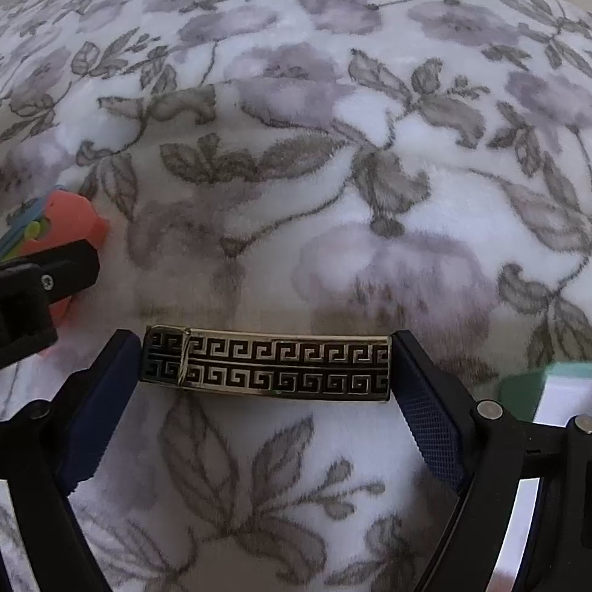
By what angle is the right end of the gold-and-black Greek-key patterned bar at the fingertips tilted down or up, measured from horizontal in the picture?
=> 5 degrees down
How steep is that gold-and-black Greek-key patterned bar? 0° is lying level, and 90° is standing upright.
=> 0 degrees
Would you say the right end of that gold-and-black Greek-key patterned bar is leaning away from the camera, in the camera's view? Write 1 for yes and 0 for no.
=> 0
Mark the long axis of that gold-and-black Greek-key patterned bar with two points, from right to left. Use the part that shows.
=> (x=391, y=373) and (x=142, y=350)
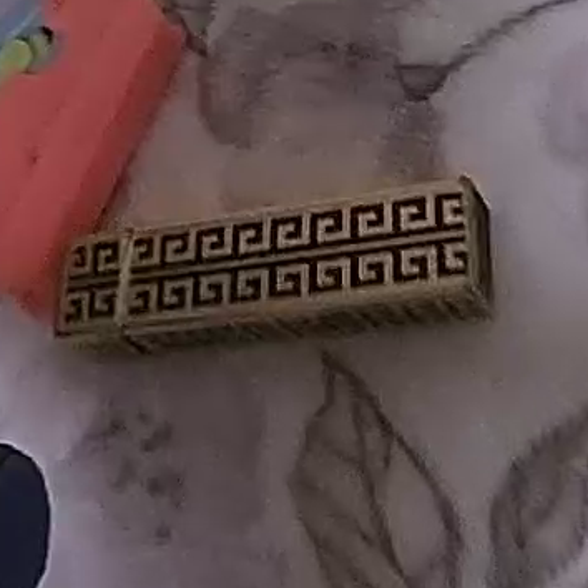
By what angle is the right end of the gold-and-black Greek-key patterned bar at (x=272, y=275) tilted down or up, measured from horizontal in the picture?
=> 6 degrees up
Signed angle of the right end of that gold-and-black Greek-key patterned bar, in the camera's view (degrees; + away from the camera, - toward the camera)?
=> -24
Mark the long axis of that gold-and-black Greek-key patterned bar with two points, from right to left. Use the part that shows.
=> (x=492, y=249) and (x=52, y=298)
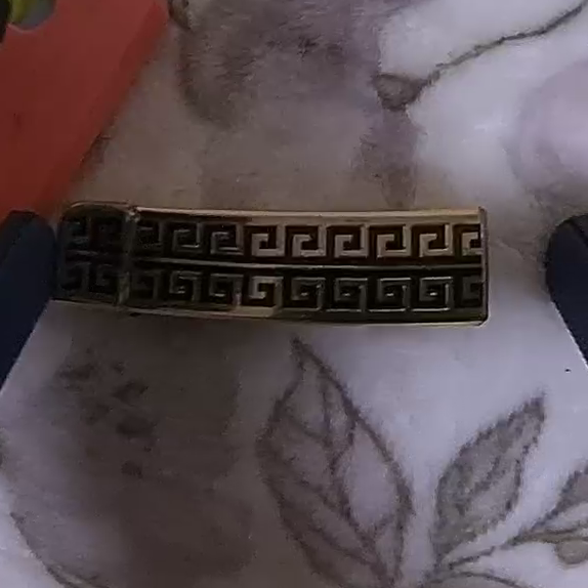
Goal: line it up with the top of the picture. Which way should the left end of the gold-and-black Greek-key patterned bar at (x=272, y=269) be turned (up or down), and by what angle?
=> turn it 1 degree down
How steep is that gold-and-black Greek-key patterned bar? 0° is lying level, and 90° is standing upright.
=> 1 degree
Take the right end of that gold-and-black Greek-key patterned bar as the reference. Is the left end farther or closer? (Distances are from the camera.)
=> farther
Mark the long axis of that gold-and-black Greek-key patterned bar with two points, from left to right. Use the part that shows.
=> (x=55, y=256) and (x=489, y=263)
